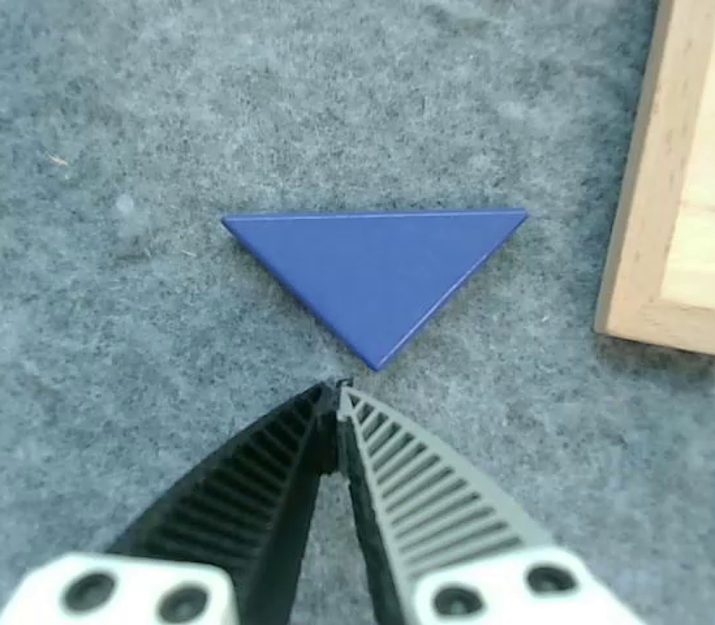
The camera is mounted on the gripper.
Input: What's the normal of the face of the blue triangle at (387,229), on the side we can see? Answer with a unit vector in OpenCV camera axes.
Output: [-0.03, -0.12, -0.99]
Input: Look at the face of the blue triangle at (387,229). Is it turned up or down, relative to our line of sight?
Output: up
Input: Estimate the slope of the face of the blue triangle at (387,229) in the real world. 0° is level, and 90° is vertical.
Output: 5°
